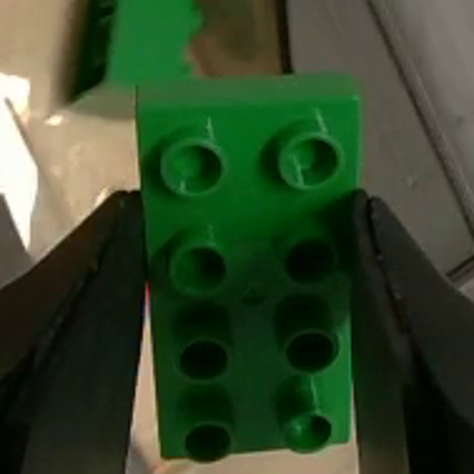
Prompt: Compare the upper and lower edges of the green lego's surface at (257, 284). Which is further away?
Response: The lower edge

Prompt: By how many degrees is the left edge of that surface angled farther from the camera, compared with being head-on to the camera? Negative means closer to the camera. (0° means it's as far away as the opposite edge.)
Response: -2

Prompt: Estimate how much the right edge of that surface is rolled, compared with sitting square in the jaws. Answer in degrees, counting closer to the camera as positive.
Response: -4

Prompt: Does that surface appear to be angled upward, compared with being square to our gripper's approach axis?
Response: Yes

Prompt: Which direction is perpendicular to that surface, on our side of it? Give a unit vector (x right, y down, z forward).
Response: [0.02, 0.43, -0.90]

